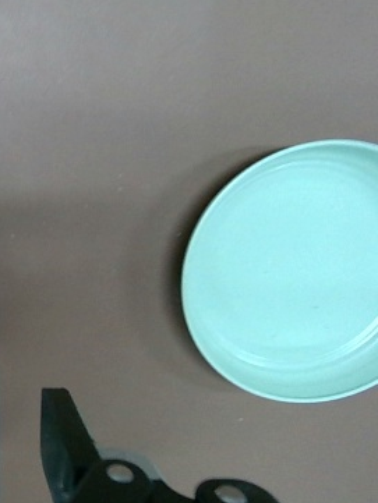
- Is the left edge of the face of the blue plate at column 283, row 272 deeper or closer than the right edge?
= Closer
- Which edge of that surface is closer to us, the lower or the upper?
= The upper edge
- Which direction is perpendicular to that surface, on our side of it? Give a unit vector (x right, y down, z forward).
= x=0.42, y=0.26, z=-0.87
